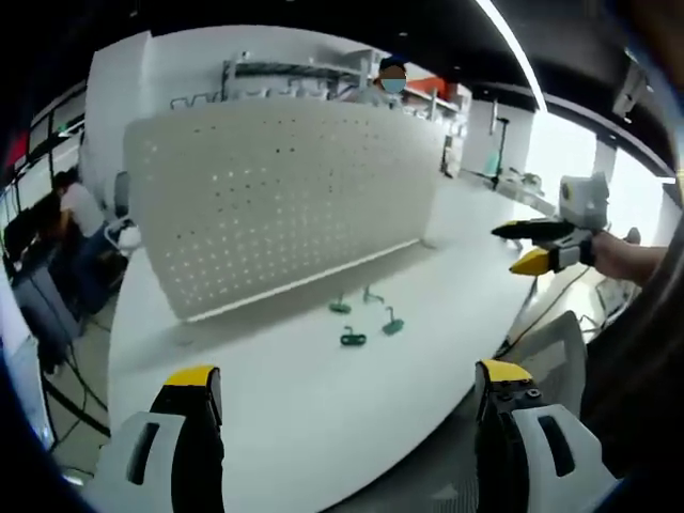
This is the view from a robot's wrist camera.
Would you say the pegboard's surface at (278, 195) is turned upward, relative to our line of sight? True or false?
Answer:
False.
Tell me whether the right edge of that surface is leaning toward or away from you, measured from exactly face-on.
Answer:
Away from me.
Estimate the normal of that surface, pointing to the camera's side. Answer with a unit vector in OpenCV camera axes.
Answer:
[0.57, 0.47, -0.68]
